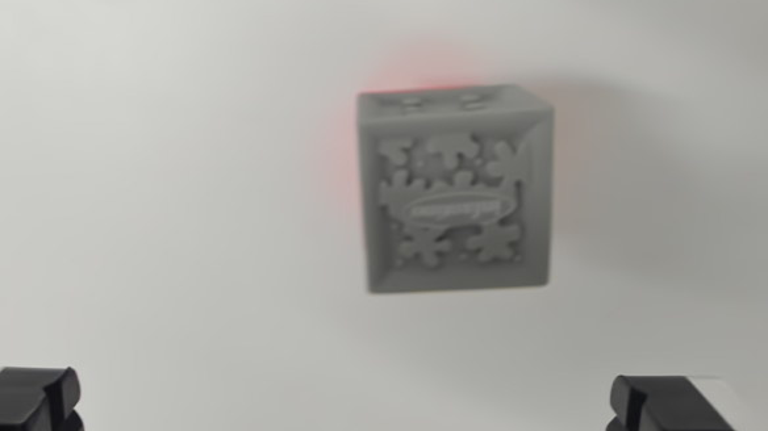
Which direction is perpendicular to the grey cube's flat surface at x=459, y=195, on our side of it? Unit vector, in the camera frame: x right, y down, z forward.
x=0.07, y=0.27, z=-0.96

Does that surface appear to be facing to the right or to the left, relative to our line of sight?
Right

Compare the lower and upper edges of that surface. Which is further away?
Lower

